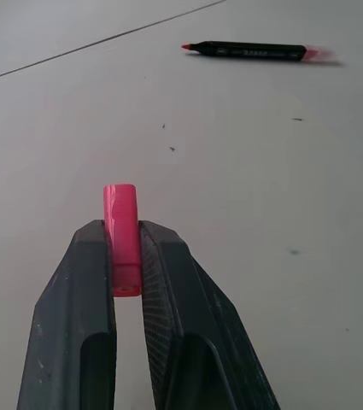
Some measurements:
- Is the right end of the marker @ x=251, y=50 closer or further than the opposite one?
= further
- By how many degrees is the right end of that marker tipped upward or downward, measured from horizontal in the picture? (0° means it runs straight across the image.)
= down by 3°
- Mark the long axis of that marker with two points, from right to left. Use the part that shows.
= x=330, y=54 and x=182, y=47
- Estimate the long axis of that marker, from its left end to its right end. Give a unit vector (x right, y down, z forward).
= (0.92, -0.02, 0.39)
